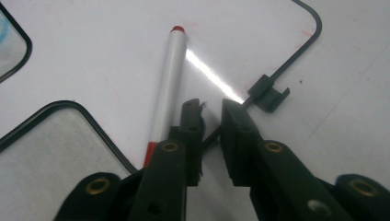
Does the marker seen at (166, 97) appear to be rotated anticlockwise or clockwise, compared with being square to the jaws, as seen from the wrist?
Clockwise
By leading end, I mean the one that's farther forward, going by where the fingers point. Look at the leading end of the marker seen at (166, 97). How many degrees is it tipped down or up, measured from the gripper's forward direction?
Up by 55°
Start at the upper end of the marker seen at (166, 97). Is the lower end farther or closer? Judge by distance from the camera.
Closer
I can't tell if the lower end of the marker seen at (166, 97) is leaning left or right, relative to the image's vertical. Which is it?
Left
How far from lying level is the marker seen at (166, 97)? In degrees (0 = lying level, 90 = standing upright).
0°
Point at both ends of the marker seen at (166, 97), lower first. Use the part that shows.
(150, 167) and (182, 27)
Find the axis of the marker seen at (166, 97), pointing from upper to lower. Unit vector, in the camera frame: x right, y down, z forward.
x=-0.17, y=0.94, z=-0.29
